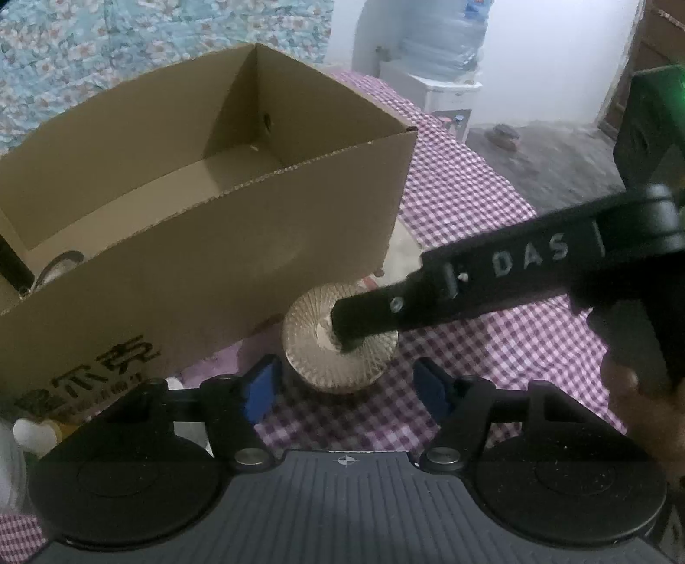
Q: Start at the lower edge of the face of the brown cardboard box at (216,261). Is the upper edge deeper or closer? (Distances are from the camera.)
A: Closer
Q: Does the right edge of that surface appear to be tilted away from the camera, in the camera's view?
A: Yes
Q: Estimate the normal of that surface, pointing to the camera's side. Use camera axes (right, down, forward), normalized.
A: [0.54, 0.72, -0.43]
